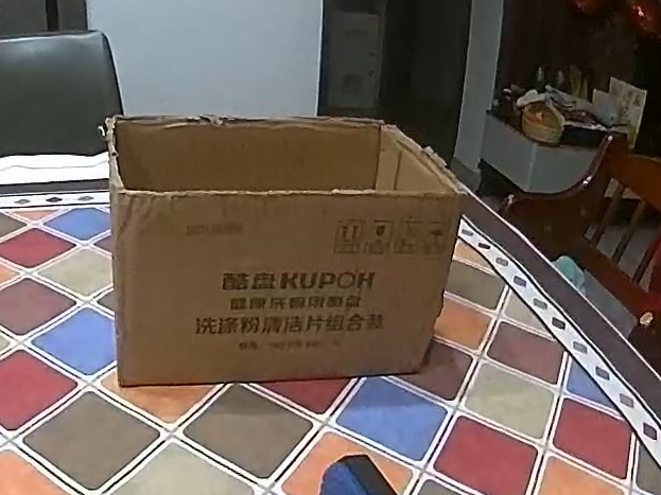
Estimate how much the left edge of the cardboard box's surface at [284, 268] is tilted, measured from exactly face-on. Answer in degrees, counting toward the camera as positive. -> 15
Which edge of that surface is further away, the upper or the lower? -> lower
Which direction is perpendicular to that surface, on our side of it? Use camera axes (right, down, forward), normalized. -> x=0.28, y=0.50, z=-0.82
